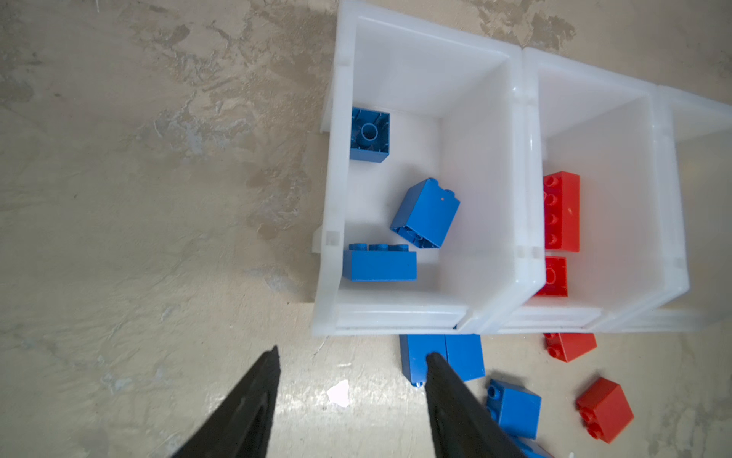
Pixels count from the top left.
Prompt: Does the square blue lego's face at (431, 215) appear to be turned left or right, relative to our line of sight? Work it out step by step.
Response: Normal (right, down, forward): (0.25, -0.10, -0.96)
Result: Right

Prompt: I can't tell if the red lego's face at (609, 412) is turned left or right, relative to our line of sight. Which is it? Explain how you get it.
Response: Normal (right, down, forward): (0.25, -0.12, -0.96)
Result: Right

